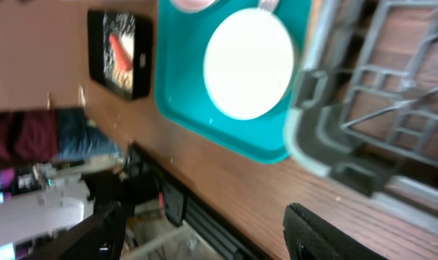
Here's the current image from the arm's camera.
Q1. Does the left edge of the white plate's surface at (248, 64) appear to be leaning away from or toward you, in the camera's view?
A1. away from me

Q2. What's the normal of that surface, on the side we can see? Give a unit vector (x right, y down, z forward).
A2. [-0.69, 0.16, -0.70]

